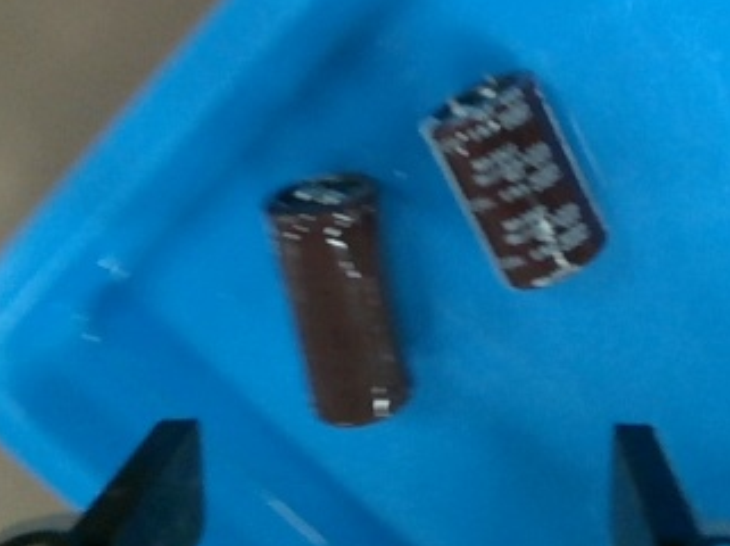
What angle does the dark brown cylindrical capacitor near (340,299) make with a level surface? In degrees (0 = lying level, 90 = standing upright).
1°

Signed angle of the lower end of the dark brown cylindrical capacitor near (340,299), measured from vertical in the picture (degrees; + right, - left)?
9

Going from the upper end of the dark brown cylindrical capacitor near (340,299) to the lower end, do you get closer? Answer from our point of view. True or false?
False

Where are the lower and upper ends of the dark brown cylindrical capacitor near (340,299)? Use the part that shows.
(361,425) and (321,177)

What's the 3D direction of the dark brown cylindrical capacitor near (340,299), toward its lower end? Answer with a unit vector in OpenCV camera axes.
[0.14, 0.90, 0.40]

